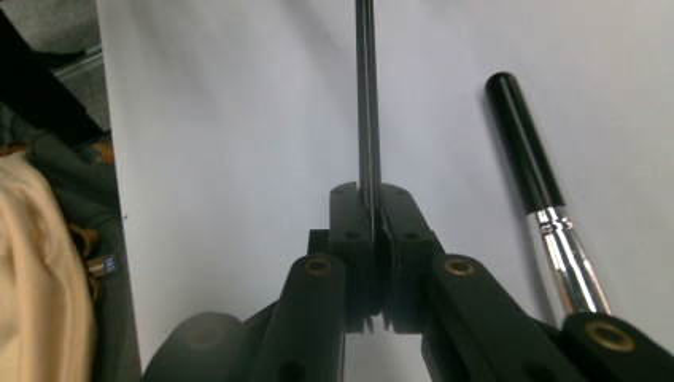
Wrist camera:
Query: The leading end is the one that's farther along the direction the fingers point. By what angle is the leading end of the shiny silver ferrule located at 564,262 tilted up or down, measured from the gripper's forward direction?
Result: 49° up
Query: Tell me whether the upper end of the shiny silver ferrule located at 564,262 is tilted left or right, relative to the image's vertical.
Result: left
